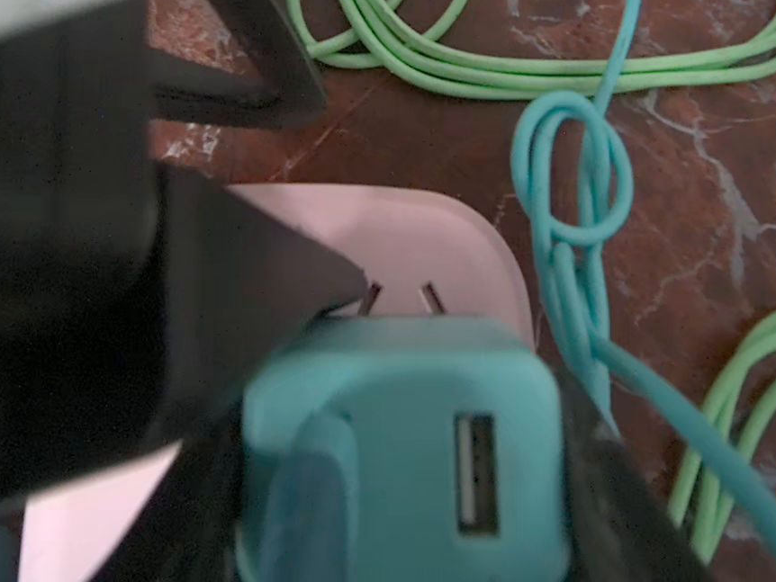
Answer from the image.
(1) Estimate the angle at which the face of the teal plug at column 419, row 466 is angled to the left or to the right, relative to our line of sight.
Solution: to the right by 3°
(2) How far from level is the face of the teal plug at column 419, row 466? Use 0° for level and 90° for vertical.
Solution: 3°
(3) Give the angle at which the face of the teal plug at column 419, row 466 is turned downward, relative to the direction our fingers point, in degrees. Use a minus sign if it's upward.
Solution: -44
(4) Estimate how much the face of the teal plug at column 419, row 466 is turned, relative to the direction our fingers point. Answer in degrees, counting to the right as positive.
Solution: 0
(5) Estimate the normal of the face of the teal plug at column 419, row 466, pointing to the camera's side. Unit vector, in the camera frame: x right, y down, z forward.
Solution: (0.00, 0.06, -1.00)
